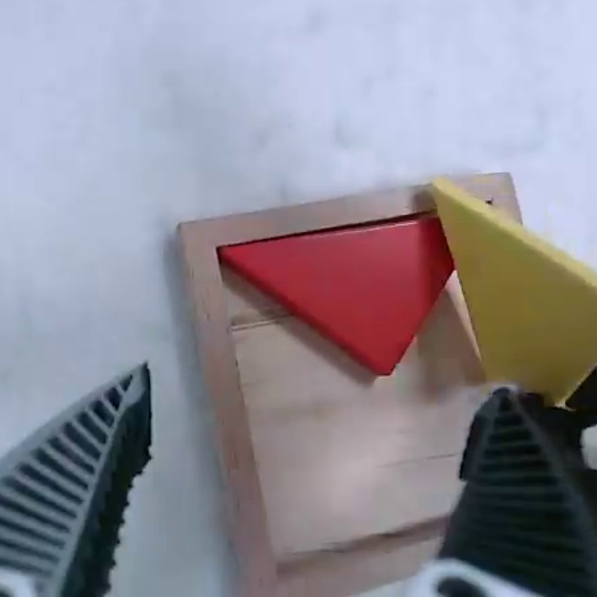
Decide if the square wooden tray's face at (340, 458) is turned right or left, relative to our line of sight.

Right.

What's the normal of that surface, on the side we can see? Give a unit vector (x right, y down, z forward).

(0.38, -0.03, -0.92)

